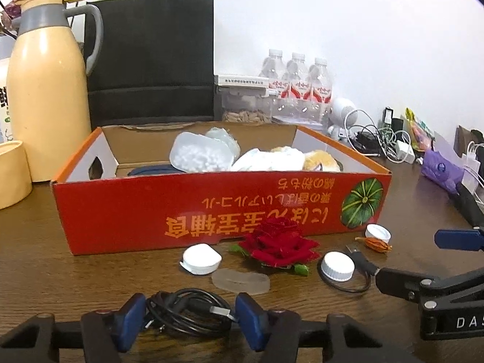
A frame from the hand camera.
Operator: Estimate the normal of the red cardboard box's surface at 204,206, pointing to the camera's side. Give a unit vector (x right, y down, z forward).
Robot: (0.30, 0.43, -0.85)
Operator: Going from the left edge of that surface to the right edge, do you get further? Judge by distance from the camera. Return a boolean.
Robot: True
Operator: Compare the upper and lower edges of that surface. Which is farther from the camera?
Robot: Lower.
